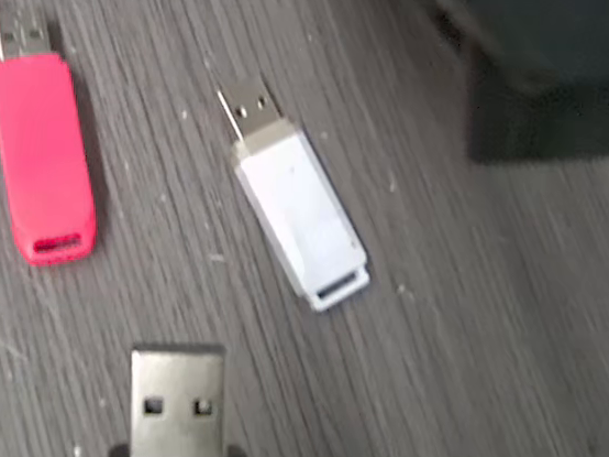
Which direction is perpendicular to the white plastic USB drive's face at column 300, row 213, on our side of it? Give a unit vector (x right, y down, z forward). [0.26, -0.11, -0.96]
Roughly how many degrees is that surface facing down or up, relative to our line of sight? up by 8 degrees
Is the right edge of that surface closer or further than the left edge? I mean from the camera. further
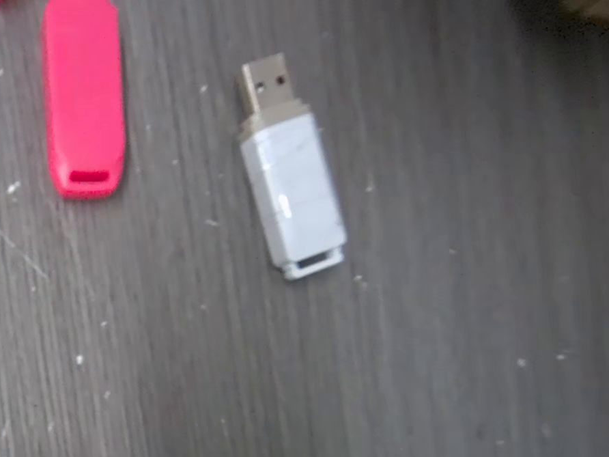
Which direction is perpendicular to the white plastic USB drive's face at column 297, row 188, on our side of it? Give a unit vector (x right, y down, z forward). [0.59, -0.21, -0.78]
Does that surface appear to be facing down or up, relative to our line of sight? up
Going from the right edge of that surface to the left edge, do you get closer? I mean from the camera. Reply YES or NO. YES
